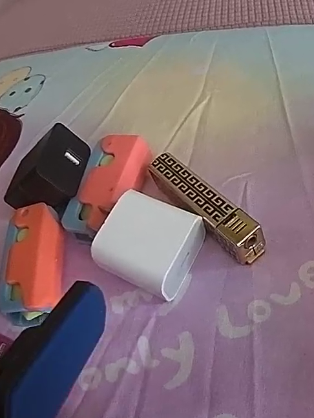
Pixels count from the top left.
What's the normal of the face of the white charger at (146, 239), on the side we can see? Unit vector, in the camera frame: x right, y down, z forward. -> [-0.22, -0.48, -0.85]
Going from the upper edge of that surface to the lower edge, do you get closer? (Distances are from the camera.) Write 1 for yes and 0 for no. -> 1
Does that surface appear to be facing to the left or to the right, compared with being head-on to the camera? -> Left
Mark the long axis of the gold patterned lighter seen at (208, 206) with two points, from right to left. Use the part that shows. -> (262, 253) and (154, 158)
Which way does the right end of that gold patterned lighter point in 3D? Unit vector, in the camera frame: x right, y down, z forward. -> [0.51, 0.53, -0.67]
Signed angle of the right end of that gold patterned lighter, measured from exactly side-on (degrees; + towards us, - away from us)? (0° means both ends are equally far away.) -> 39
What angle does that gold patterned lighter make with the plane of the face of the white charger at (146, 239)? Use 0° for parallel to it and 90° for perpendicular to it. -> 12 degrees
